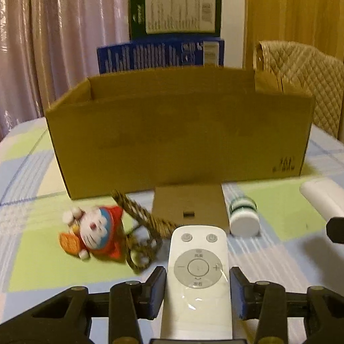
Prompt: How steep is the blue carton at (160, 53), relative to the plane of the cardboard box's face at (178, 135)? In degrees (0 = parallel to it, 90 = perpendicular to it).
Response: 5 deg.

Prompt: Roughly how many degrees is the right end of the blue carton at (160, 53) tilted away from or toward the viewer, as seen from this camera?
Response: Away by 7 deg.

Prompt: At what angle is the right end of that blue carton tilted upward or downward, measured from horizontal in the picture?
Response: Up by 4 deg.

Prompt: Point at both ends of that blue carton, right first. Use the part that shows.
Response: (224, 52) and (98, 61)

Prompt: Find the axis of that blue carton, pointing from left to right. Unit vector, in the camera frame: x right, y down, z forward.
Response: x=0.98, y=-0.14, z=0.12

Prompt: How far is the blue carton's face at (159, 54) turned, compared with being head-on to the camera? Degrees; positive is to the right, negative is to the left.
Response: 7

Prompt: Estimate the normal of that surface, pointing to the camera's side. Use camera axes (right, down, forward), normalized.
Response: x=0.17, y=0.50, z=-0.85

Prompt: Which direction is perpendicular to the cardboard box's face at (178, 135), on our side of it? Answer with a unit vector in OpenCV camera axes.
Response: x=0.09, y=0.53, z=-0.84

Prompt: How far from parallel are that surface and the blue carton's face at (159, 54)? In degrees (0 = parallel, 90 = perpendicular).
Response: 5 deg.

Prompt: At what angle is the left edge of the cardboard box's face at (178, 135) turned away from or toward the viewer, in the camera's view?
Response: Toward by 7 deg.

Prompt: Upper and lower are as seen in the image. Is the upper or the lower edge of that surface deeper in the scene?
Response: Lower.

